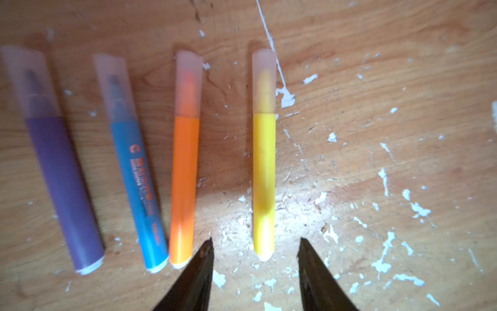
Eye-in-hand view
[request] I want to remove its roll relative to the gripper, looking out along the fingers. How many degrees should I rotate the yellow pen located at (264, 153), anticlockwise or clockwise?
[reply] turn it 1° clockwise
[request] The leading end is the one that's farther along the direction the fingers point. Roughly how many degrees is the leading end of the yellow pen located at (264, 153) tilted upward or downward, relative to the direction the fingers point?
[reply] 71° upward
